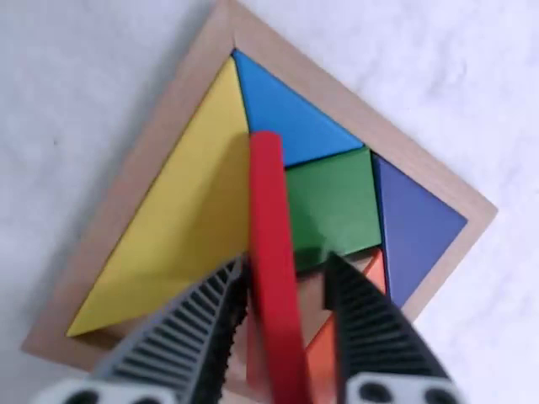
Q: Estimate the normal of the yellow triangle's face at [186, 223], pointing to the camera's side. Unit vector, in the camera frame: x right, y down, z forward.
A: x=0.26, y=0.33, z=-0.91
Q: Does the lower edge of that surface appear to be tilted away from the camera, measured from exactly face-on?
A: yep
